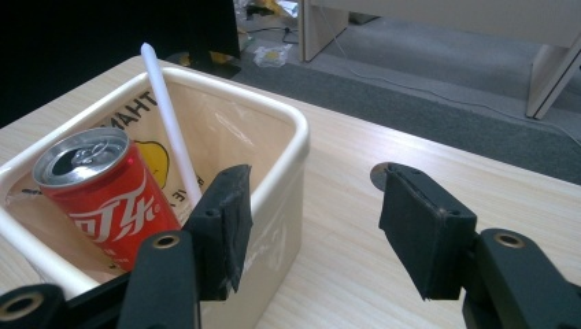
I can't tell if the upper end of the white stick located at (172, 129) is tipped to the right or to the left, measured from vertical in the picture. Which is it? Left.
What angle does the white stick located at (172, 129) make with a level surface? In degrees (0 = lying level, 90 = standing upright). 42°.
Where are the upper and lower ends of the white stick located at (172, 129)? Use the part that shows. (144, 43) and (198, 206)
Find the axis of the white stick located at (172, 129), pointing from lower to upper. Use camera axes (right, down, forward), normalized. (-0.31, -0.95, -0.02)
